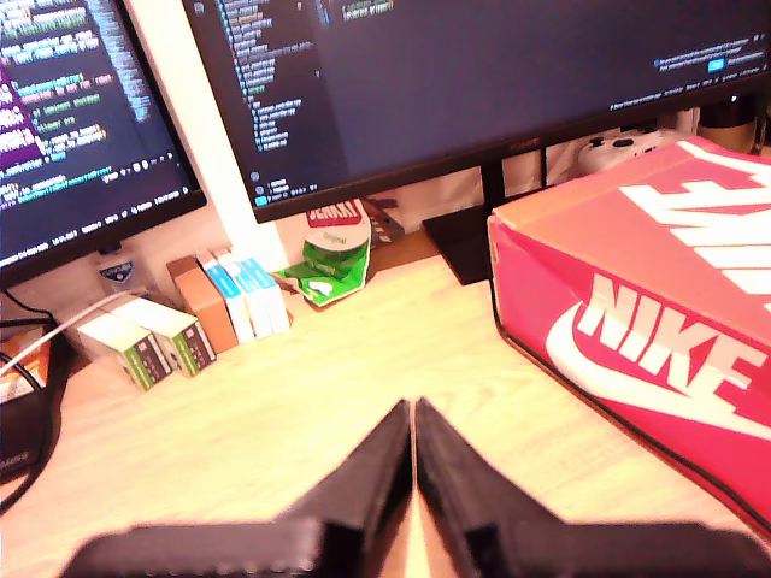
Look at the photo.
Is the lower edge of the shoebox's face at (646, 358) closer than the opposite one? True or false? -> false
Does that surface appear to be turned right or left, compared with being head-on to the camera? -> left
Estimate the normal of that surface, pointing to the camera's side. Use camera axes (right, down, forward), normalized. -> x=-0.90, y=0.29, z=-0.32
